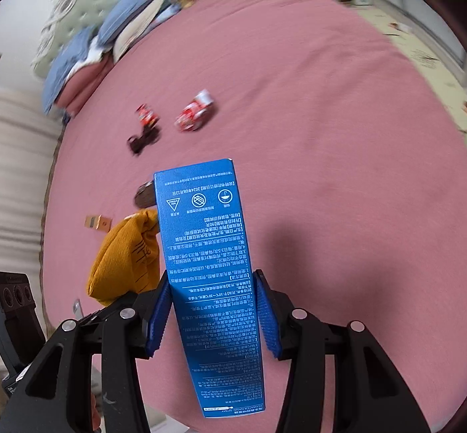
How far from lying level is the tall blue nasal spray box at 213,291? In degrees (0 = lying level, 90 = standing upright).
9°.
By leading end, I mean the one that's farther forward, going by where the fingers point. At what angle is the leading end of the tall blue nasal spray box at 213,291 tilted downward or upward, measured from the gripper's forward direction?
Up by 71°.
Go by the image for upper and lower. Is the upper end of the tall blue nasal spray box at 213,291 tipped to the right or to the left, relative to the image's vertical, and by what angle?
Left by 8°.
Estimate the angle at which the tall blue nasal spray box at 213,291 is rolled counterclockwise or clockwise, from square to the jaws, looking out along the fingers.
CCW by 8°.
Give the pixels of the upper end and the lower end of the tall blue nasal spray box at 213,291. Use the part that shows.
197,162 and 232,416
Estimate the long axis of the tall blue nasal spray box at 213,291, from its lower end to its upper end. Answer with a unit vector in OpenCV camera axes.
[-0.14, -0.99, 0.09]
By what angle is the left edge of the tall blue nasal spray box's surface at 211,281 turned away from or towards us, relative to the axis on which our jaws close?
Away by 2°.
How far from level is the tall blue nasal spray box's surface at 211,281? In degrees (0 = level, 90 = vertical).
33°.
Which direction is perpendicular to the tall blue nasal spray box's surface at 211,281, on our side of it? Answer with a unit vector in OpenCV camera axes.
[0.08, -0.10, -0.99]
